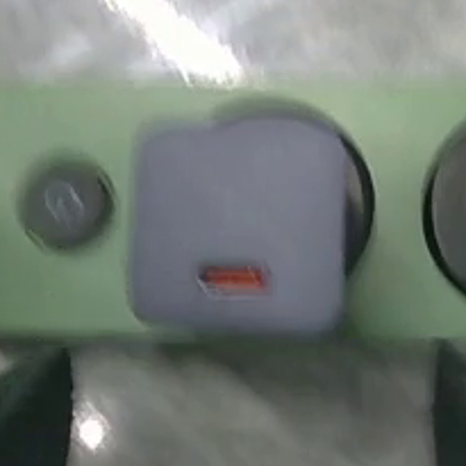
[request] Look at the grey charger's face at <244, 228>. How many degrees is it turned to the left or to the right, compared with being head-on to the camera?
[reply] 10 deg to the left.
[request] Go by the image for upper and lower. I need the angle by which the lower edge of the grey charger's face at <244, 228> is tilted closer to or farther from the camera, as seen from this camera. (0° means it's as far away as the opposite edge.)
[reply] 6 deg closer to the camera.
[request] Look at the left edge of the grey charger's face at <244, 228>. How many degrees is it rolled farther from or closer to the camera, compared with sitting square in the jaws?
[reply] 7 deg farther from the camera.
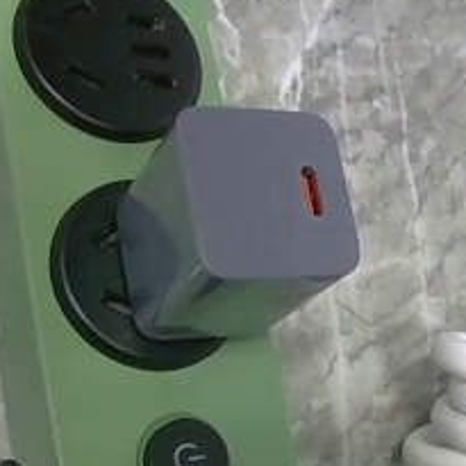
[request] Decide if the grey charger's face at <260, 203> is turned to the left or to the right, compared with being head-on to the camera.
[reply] To the right.
